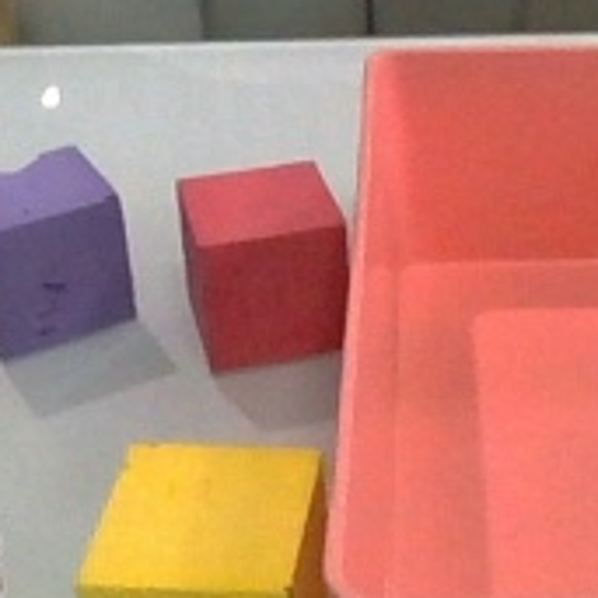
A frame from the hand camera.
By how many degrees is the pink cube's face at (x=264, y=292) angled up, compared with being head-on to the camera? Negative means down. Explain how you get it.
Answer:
Normal (right, down, forward): [0.17, 0.54, -0.82]
Result: -33
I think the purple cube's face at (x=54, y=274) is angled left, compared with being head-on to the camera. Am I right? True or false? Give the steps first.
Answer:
Normal (right, down, forward): [0.42, 0.49, -0.76]
Result: false
